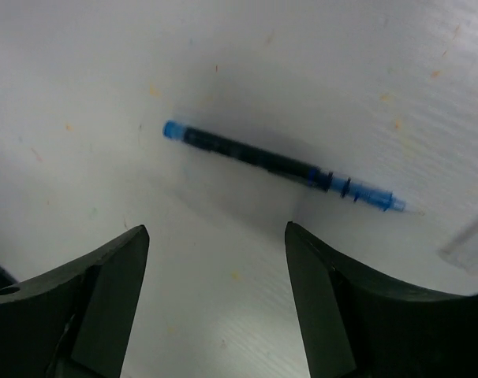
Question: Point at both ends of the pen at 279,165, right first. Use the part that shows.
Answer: 405,207 and 164,126

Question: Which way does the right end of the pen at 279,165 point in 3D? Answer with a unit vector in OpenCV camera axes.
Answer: (0.91, 0.34, -0.23)

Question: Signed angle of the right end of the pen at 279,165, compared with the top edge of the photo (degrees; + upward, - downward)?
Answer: -19

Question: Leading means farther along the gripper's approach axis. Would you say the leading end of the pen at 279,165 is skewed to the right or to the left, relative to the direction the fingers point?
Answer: Left

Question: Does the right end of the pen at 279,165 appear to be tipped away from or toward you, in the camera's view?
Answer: Toward

